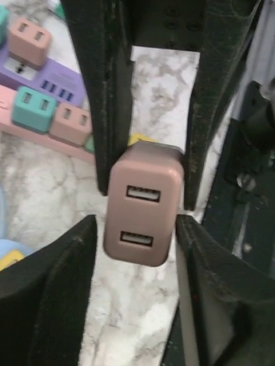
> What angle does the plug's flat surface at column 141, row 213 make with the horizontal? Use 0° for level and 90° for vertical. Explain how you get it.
Normal (right, down, forward): [-0.13, 0.28, -0.95]
Up: [0.36, -0.27, -0.89]
Result: 44 degrees
